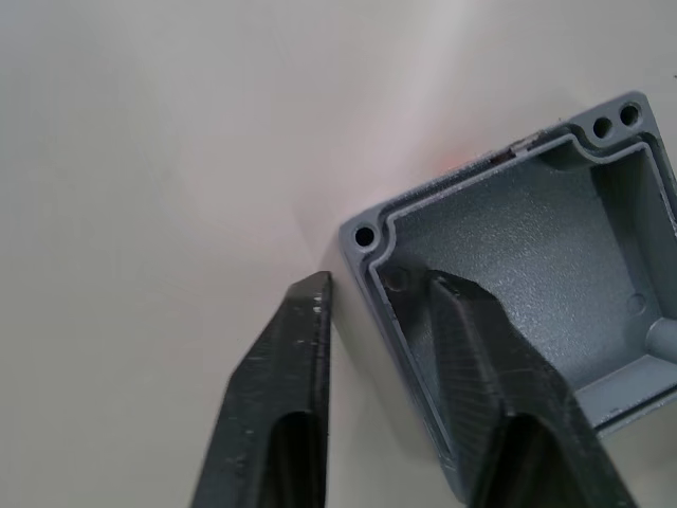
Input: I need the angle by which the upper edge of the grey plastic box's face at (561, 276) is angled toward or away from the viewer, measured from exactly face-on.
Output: 8 degrees toward the viewer
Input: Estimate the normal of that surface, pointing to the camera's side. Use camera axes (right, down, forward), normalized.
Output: (0.04, 0.07, -1.00)
